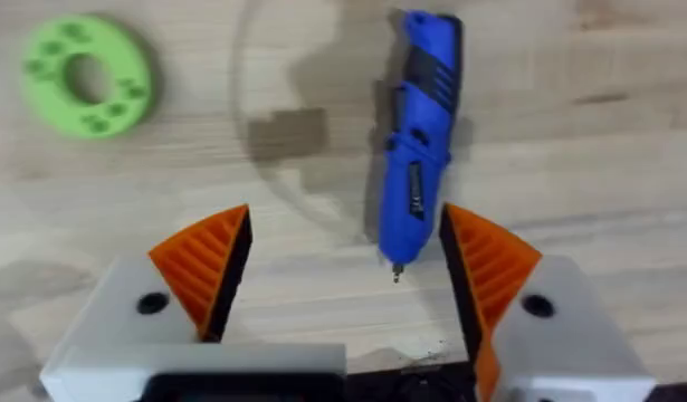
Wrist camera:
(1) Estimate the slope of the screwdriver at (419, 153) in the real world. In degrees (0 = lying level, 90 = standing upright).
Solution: 3 deg
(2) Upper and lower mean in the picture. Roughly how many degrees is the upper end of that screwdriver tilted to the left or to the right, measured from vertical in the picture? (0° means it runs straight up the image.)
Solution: To the right by 9 deg
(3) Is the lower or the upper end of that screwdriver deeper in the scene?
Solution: The lower end
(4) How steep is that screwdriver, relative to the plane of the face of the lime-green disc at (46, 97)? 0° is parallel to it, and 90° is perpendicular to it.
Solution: 2 deg
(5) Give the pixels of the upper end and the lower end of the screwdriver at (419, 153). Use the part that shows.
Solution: (440, 12) and (398, 282)
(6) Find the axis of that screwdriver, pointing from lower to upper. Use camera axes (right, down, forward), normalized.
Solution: (0.10, -0.95, -0.28)
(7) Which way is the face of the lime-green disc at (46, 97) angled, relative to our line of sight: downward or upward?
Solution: Downward
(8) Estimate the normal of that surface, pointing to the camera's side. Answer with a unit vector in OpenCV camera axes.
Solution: (0.08, 0.33, -0.94)
